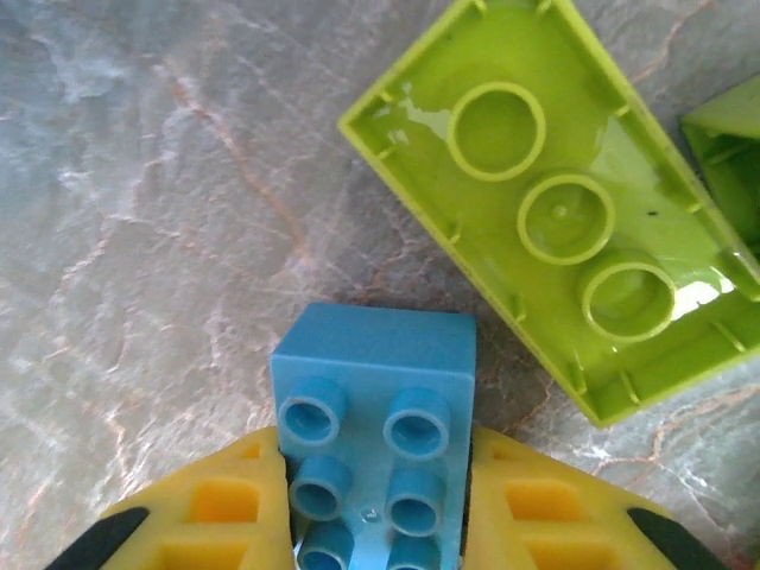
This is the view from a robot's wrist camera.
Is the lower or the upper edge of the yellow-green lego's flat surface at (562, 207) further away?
Lower
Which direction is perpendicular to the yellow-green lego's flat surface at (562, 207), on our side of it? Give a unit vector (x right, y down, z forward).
[-0.19, 0.38, -0.90]
